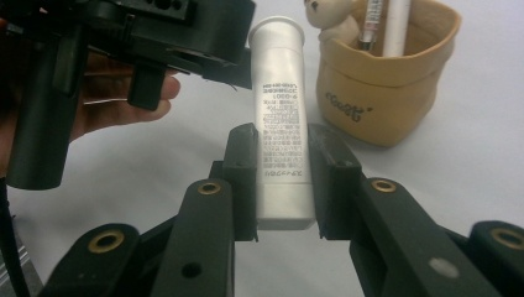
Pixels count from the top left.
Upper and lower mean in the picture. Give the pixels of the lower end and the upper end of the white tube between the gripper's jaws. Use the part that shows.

(287, 229) and (278, 16)

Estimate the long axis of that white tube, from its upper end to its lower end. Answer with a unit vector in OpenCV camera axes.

(0.00, 0.89, -0.47)

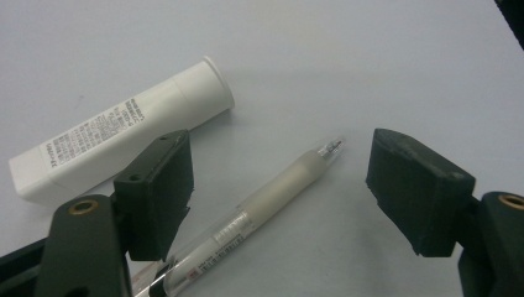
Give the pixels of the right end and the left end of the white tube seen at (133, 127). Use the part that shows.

(222, 76) and (17, 193)

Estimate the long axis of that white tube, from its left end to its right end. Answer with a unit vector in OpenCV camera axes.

(0.82, -0.53, 0.19)

